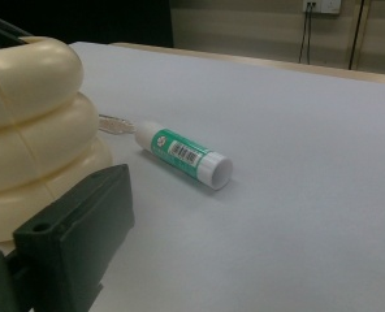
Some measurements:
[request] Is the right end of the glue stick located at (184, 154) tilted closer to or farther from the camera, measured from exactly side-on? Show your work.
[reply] Ends: right (229, 179); left (136, 129)
Axis, left to right (right, down, forward): x=0.69, y=0.36, z=-0.63
Result: Closer.
